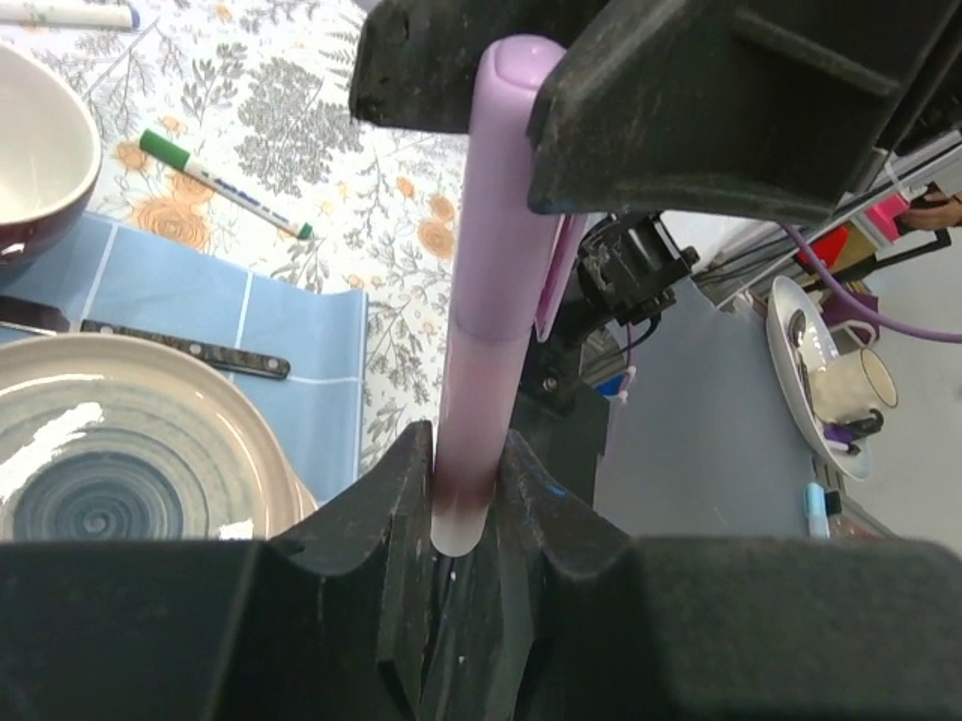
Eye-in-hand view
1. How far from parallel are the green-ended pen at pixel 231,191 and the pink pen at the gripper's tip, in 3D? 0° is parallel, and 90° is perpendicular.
56 degrees
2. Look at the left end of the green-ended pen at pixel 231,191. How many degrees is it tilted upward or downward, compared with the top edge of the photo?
Upward by 32 degrees
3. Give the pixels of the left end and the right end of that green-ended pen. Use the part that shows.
142,136 and 310,239
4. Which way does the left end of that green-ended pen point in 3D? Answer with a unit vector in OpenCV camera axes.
x=-0.77, y=-0.46, z=-0.43
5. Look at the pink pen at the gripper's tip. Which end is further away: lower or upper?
The lower end
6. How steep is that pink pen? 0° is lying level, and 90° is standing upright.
57 degrees
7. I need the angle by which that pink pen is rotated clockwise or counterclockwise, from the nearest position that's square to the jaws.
Clockwise by 4 degrees
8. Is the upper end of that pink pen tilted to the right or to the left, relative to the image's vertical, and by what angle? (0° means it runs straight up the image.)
To the right by 7 degrees
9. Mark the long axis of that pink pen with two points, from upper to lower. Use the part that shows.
521,35 and 457,556
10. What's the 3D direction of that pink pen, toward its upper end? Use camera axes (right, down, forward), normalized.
x=0.08, y=-0.68, z=-0.73
